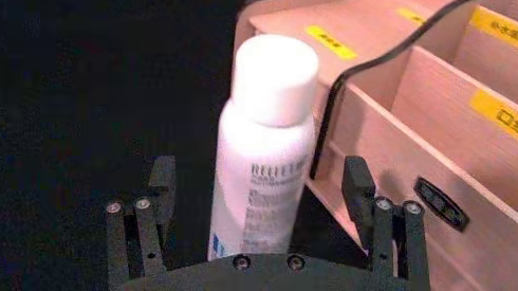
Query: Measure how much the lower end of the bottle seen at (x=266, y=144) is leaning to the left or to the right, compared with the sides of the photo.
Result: 8° left
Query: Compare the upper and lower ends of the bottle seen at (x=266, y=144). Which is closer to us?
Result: Upper
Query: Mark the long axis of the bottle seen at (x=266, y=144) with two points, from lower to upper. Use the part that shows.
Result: (x=248, y=266) and (x=281, y=34)
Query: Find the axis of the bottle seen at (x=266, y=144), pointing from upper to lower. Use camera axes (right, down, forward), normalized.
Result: [-0.11, 0.78, 0.62]
